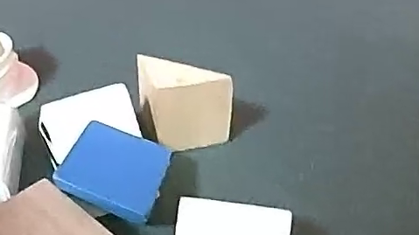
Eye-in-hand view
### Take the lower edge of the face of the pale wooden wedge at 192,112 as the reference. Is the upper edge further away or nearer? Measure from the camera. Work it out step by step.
Normal (right, down, forward): (0.35, 0.54, -0.77)
Result: Nearer.

